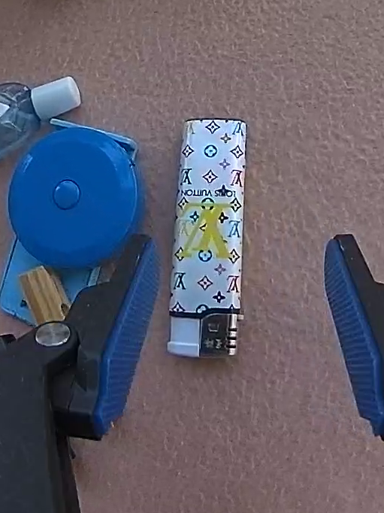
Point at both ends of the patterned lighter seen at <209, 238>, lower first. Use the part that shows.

<203, 357> and <216, 118>

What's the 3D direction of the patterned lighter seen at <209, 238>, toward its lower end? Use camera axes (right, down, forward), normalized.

x=-0.06, y=1.00, z=-0.08

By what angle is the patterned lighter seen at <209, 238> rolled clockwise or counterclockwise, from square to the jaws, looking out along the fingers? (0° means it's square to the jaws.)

CW by 3°

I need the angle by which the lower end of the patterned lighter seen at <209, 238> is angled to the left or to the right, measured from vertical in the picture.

left by 3°

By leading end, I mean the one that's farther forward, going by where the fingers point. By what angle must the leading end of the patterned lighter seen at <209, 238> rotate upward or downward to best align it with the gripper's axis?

turn it down by 55°

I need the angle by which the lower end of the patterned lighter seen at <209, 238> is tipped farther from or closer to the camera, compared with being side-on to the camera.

closer by 7°

